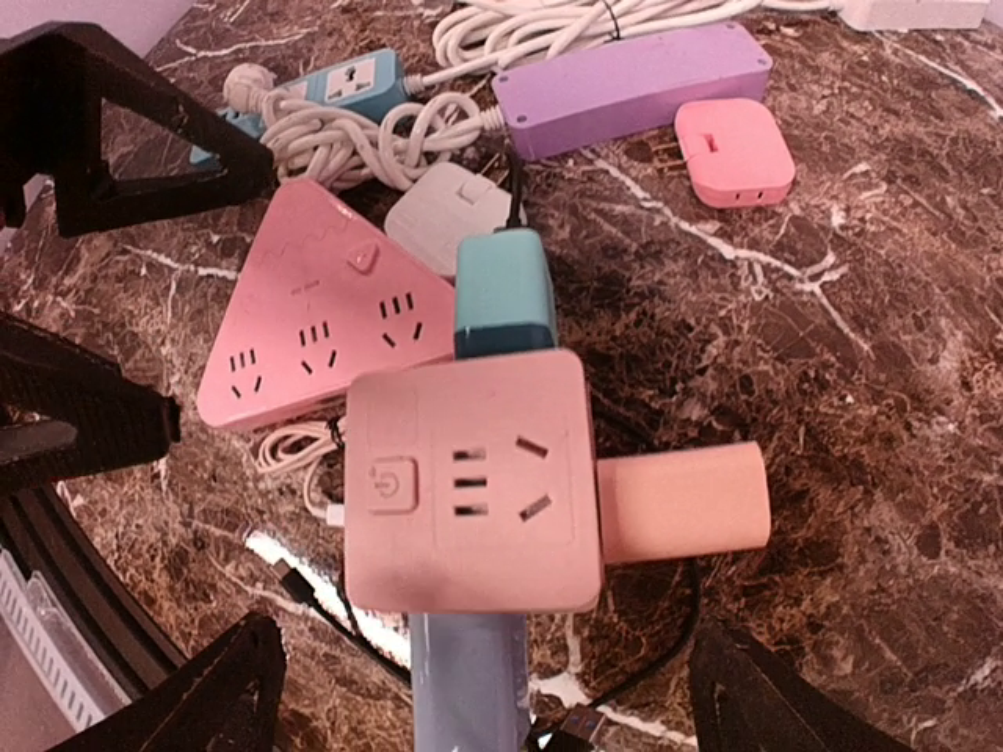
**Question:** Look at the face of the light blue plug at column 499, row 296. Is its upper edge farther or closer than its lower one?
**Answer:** Farther.

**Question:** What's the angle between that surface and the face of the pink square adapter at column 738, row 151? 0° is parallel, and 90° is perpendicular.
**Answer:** 5°.

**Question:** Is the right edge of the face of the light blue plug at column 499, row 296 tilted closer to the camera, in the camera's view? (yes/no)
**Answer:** Yes.

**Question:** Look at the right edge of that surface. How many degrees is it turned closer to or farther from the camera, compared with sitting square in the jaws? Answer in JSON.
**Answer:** {"direction": "closer", "degrees": 10}

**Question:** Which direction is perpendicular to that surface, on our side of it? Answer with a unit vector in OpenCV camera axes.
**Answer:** [-0.17, -0.36, -0.92]

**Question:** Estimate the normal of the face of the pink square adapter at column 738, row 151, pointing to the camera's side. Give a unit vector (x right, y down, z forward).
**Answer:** [-0.23, -0.29, -0.93]

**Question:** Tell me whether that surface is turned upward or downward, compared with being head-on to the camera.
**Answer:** Up.

